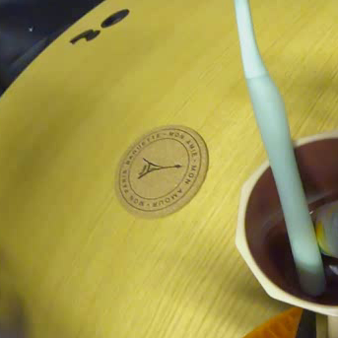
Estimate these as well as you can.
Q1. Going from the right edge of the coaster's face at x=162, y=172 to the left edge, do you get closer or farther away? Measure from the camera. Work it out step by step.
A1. Normal (right, down, forward): [-0.49, -0.44, -0.75]
Result: Farther away.

